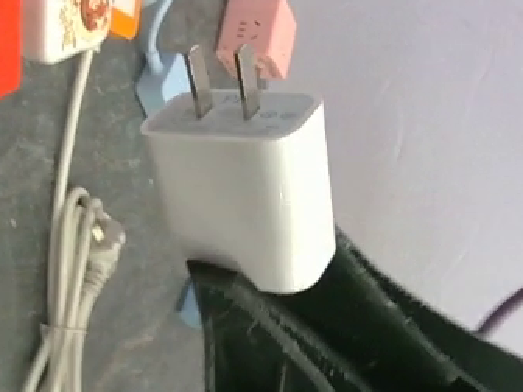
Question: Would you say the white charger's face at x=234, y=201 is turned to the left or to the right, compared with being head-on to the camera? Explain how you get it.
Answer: Normal (right, down, forward): x=-0.35, y=0.47, z=-0.81
Result: left

